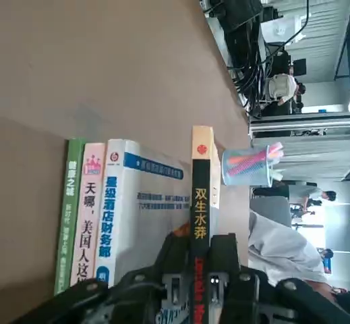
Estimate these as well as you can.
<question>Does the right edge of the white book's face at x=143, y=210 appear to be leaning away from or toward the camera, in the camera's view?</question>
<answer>away from the camera</answer>
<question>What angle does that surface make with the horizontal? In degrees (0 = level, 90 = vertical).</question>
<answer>1 degree</answer>
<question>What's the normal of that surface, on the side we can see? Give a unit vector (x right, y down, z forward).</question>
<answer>x=0.90, y=-0.02, z=-0.44</answer>
